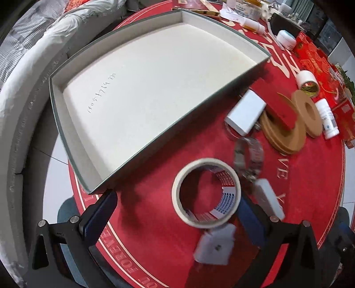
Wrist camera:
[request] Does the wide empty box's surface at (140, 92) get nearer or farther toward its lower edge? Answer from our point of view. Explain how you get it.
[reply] Normal (right, down, forward): x=0.02, y=-0.29, z=-0.96
Result: nearer
